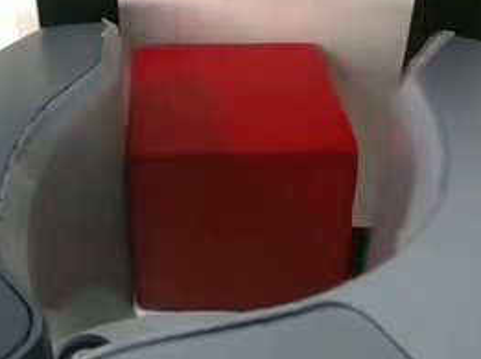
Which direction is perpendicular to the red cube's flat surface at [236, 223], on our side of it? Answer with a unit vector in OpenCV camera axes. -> [0.09, 0.49, -0.86]
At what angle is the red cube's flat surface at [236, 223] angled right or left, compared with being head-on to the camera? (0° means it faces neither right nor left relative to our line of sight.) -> right by 6 degrees
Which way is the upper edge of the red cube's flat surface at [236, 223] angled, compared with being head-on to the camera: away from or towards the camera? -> towards
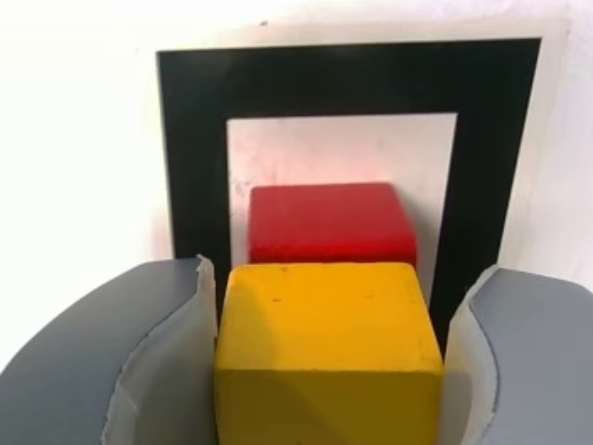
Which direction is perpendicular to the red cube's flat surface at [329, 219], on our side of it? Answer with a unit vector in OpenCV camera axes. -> [0.00, -0.92, -0.40]
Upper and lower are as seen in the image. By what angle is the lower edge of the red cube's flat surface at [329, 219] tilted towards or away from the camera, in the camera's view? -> towards by 67 degrees
